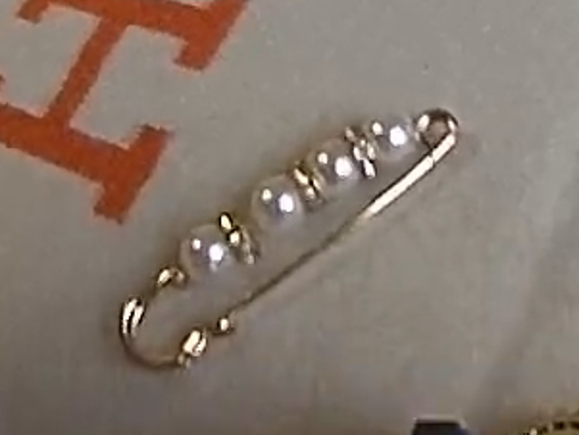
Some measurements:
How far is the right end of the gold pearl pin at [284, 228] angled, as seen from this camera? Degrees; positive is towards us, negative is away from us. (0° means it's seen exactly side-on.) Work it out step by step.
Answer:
Ends: right [449, 108]; left [121, 349]
Axis, left to right (right, down, forward): [0.81, -0.59, 0.06]
Result: -3
